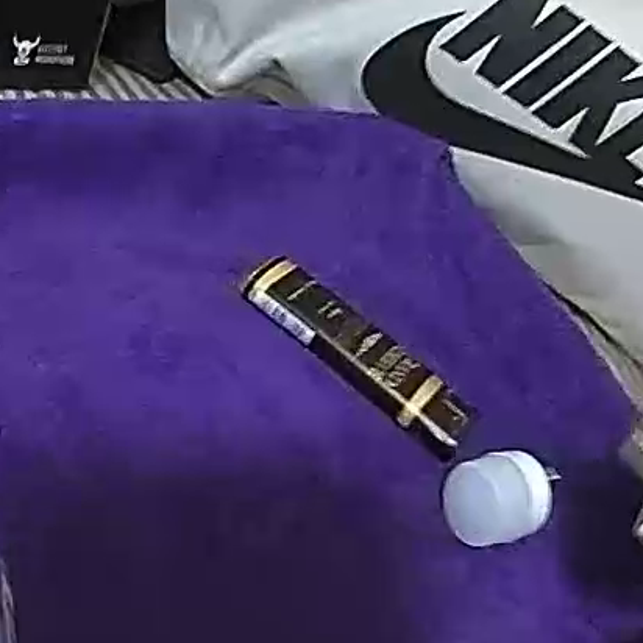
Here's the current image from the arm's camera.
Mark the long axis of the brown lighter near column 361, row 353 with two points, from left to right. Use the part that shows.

column 252, row 267 and column 465, row 444

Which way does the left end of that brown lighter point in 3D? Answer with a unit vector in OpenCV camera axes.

x=-0.78, y=-0.60, z=0.17

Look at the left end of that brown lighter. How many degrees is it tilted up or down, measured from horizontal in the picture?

40° up.

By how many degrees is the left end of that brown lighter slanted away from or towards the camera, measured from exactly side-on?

7° away.

